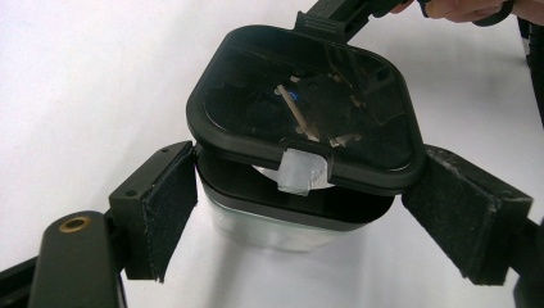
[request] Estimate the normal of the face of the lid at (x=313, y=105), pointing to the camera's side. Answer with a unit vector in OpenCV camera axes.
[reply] x=0.12, y=-0.53, z=-0.84
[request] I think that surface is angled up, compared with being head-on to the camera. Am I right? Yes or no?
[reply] yes
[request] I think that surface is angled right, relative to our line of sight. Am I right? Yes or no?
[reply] yes
